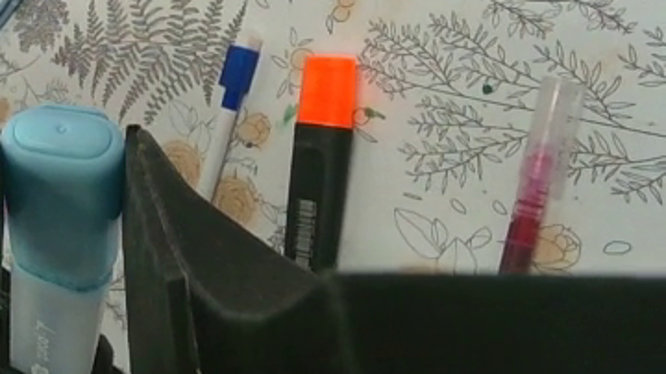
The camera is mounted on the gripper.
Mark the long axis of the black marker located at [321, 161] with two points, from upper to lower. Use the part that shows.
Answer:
[334, 55] and [307, 270]
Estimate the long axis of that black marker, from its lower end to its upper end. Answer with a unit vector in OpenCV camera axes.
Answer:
(0.14, -0.99, -0.04)
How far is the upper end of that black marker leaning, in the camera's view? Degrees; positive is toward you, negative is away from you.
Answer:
1
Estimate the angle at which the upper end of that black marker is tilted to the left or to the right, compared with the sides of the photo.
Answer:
7 degrees right.
